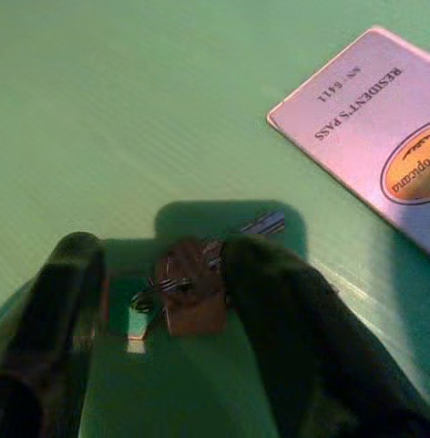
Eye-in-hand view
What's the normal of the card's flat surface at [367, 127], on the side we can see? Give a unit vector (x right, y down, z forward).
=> x=-0.09, y=-0.34, z=-0.94
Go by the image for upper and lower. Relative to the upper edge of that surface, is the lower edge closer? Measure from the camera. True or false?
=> true
